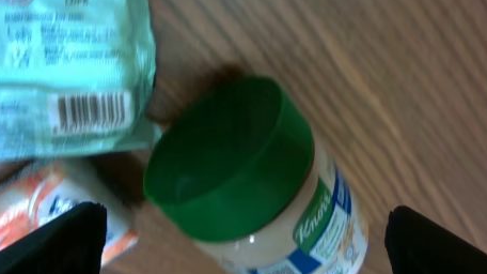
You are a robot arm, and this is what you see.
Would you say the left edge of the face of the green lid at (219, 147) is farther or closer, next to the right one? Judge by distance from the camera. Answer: Farther
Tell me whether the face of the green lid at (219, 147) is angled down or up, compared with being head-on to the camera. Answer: Up
